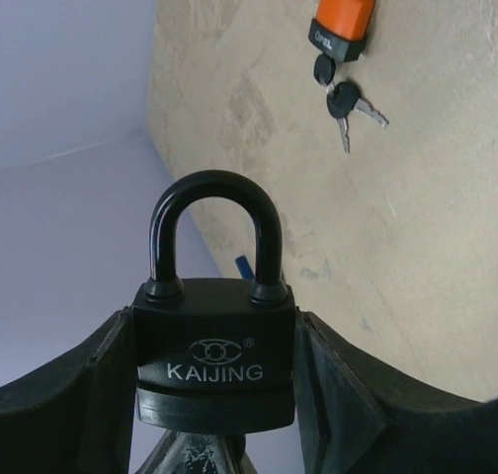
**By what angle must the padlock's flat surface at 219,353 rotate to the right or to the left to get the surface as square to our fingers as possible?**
0°

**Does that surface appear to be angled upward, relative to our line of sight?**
no

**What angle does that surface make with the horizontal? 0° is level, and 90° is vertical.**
65°

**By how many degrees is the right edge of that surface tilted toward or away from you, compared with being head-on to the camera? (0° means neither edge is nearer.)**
0°

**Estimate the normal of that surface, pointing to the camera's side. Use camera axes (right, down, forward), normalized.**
x=0.06, y=0.22, z=-0.97

